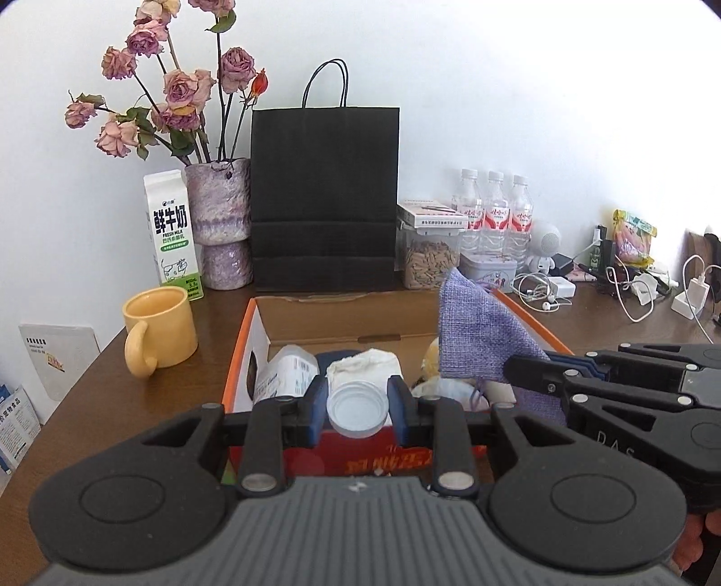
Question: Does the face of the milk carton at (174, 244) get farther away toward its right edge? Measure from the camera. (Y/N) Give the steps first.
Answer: Normal (right, down, forward): x=0.66, y=0.30, z=-0.69
Result: Y

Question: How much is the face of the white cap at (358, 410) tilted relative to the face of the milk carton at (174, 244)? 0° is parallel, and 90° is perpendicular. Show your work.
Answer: Normal (right, down, forward): x=0.11, y=-0.41, z=-0.91
Other normal: x=0.66, y=0.30, z=-0.69
Result: 55°.

